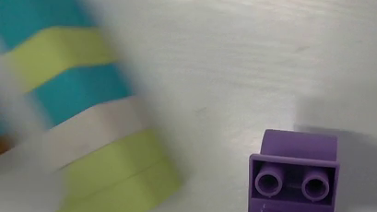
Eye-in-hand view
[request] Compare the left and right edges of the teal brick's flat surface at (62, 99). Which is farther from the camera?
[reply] the left edge
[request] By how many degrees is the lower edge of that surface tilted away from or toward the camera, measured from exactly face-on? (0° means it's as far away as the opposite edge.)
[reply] 14° away from the camera
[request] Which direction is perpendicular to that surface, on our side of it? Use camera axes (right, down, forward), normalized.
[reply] [-0.42, 0.18, -0.89]
